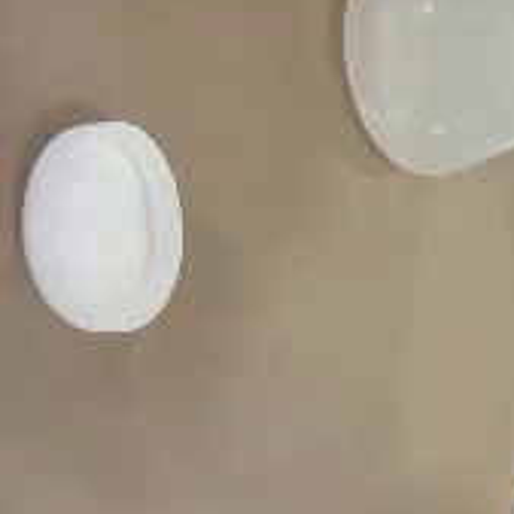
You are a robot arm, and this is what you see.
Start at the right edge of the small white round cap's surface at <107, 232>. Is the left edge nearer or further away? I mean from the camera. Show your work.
Normal (right, down, forward): x=0.82, y=-0.06, z=-0.57
Result: Nearer.
